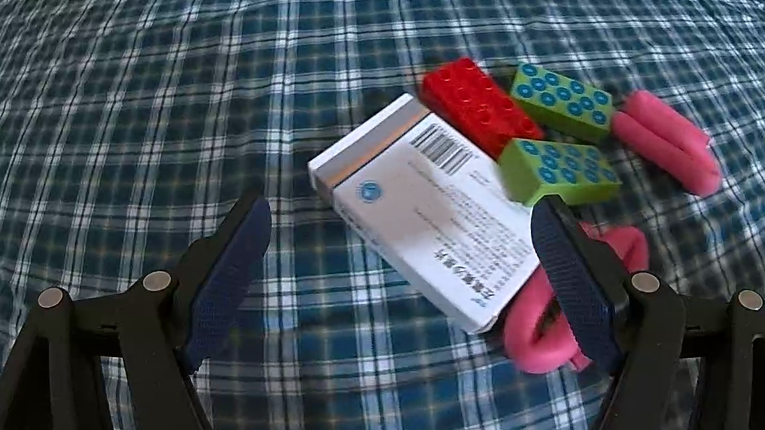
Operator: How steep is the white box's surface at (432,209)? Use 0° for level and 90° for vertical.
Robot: 2 degrees
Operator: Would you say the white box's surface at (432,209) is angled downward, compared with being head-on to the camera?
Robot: nope
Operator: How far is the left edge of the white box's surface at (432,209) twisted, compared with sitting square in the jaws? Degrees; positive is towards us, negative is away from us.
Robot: 4
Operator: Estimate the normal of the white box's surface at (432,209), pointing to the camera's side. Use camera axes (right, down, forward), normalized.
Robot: x=0.04, y=-0.41, z=-0.91
